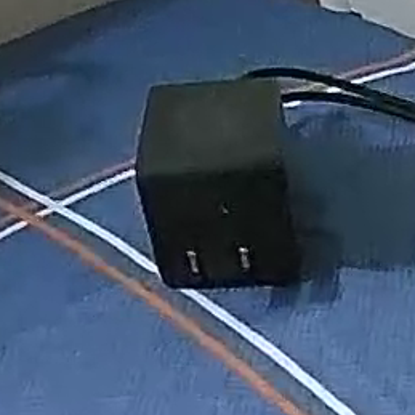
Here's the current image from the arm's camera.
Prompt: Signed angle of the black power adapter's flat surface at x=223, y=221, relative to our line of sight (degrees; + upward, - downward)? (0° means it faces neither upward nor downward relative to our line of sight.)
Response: -27

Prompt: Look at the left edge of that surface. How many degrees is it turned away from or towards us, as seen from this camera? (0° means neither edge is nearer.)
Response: 0 degrees

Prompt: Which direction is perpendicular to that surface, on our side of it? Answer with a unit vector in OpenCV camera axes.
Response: [-0.01, 0.45, -0.89]

